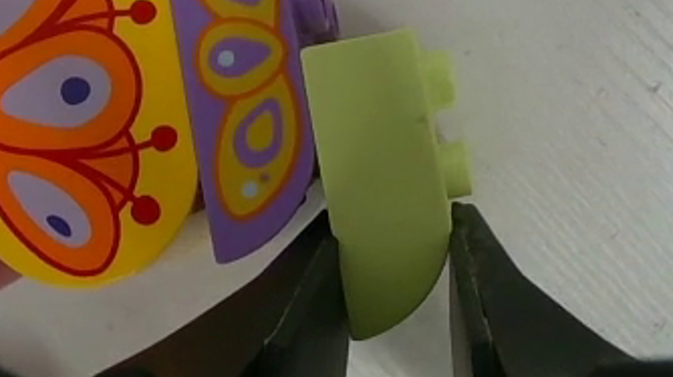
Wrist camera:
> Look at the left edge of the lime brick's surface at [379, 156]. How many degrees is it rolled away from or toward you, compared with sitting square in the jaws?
4° toward
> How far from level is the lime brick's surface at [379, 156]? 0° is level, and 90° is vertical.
13°
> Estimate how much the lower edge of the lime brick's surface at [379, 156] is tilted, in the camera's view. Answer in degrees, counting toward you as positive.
-2
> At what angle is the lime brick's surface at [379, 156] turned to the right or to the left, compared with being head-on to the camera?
0°
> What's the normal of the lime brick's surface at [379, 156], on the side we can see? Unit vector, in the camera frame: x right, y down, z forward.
(-0.05, 0.08, -1.00)
